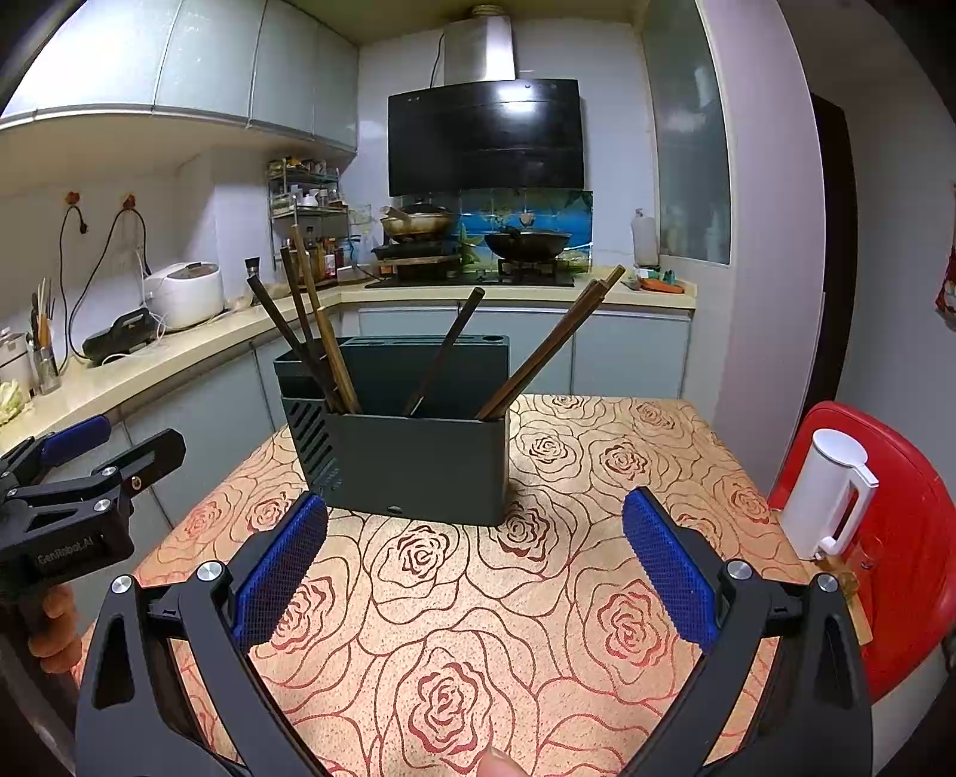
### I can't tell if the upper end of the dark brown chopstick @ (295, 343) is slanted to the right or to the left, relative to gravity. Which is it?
to the left

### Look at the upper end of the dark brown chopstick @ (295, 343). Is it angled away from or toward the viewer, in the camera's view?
toward the viewer

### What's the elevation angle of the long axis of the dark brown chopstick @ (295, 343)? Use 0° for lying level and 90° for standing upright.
63 deg

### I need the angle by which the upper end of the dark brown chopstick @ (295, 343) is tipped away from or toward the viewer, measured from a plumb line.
11 deg toward the viewer

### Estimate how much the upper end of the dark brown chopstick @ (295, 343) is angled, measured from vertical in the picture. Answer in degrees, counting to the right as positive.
-36

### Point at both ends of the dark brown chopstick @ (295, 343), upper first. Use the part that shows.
(249, 277) and (344, 407)

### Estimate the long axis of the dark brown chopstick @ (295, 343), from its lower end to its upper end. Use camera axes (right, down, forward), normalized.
(-0.31, -0.68, -0.67)

